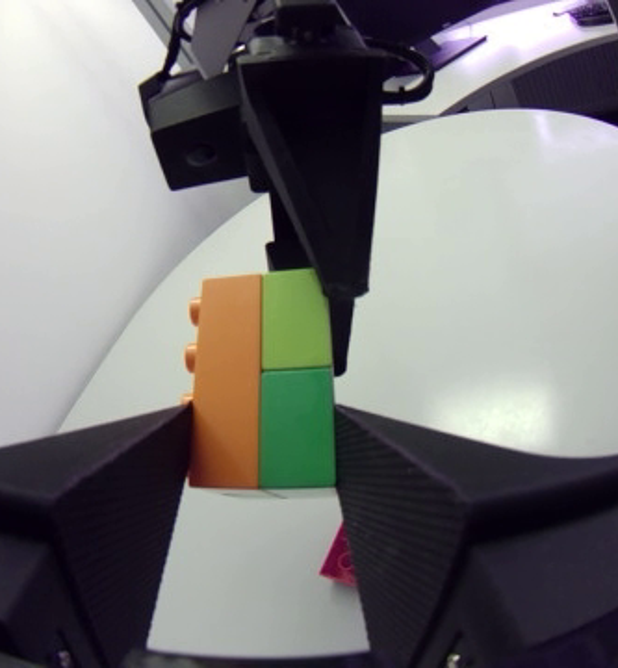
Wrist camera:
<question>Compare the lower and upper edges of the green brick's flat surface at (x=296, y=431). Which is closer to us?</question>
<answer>Lower</answer>
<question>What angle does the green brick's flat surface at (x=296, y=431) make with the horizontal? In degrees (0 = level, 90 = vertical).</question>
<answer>30 degrees</answer>
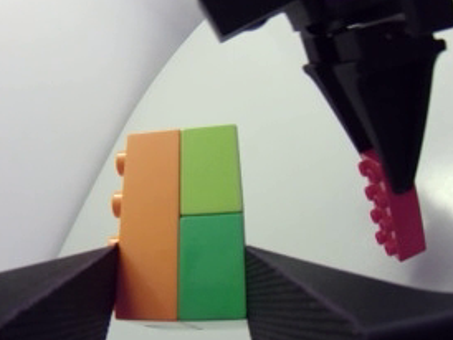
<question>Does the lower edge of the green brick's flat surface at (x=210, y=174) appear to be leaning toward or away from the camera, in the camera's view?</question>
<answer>Toward</answer>
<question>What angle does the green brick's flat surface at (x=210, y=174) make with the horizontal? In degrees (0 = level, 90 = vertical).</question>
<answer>43 degrees</answer>
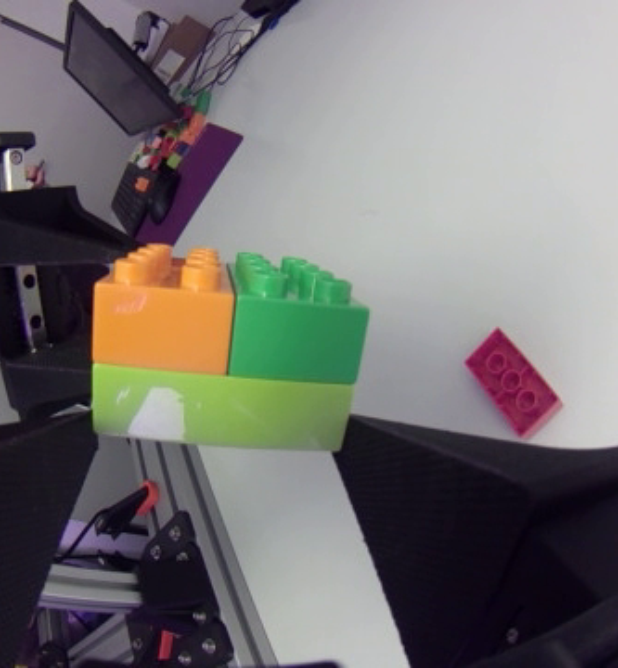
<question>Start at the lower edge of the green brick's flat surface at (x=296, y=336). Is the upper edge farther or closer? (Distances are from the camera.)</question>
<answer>Closer</answer>
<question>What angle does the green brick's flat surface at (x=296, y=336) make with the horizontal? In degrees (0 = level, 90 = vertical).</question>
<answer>66 degrees</answer>
